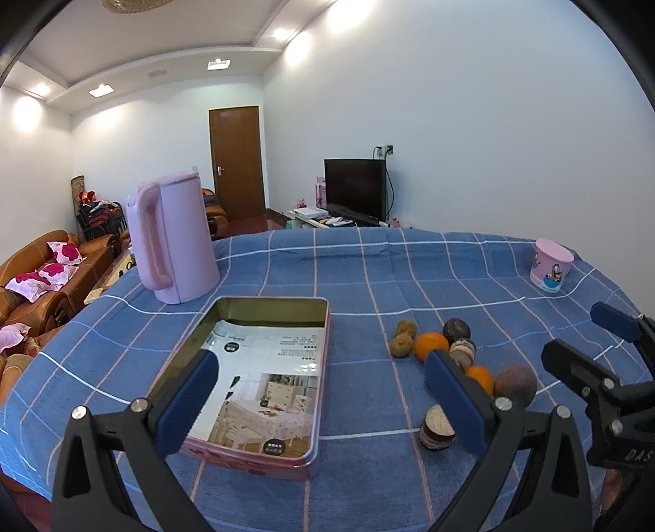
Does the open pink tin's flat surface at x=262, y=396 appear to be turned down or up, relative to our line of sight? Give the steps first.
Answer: Normal (right, down, forward): x=-0.02, y=-0.91, z=-0.41
Result: up
